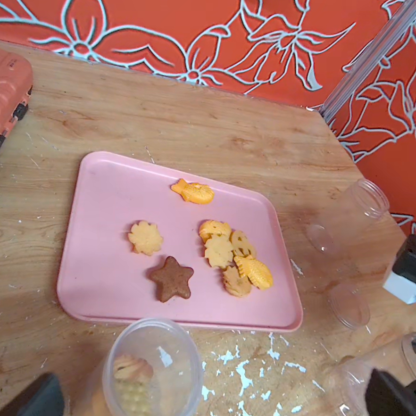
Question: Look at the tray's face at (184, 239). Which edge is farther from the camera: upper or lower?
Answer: upper

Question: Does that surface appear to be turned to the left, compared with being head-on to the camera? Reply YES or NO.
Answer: NO

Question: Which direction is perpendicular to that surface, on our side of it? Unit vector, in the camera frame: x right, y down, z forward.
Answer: (0.43, -0.59, -0.68)

